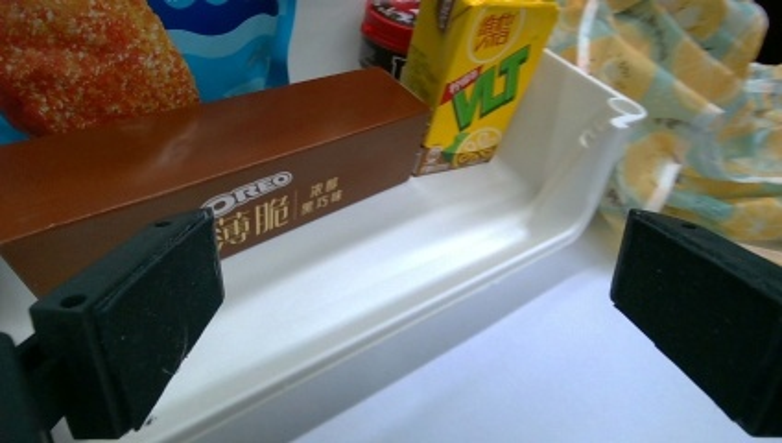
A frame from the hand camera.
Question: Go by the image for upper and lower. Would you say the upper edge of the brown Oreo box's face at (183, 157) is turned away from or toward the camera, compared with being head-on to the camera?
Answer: away from the camera

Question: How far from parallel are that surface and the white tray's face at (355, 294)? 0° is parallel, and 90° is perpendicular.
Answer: 5 deg

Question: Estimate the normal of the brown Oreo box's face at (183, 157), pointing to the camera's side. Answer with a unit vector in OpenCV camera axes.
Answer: x=0.21, y=-0.62, z=-0.76

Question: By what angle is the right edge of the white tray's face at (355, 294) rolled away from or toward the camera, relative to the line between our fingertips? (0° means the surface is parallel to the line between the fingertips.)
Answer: away from the camera by 11 deg

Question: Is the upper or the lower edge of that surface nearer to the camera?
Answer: the lower edge

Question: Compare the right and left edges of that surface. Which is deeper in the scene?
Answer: the right edge

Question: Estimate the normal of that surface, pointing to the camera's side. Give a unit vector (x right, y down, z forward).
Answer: x=0.18, y=-0.69, z=-0.70

